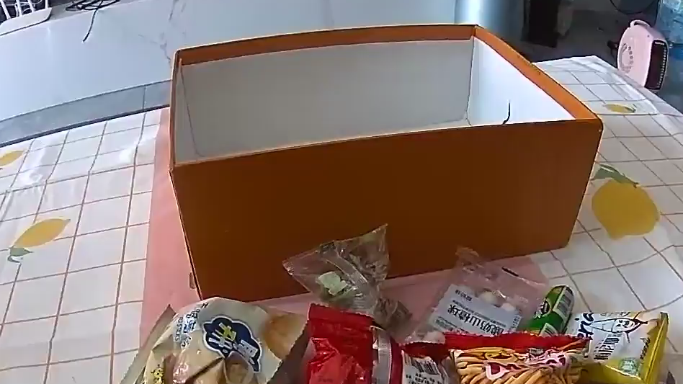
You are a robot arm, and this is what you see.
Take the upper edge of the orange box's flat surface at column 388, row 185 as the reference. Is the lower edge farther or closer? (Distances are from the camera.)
Farther
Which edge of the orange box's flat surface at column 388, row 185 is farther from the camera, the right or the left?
Right
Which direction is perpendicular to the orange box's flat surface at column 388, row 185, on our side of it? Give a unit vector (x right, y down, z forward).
(0.23, 0.55, -0.80)
